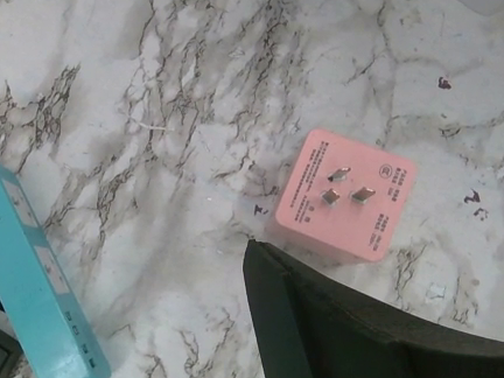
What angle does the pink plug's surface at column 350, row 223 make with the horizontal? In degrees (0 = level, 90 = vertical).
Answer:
4°
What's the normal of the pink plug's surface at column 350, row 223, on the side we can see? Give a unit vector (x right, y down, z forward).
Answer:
x=0.06, y=-0.20, z=-0.98
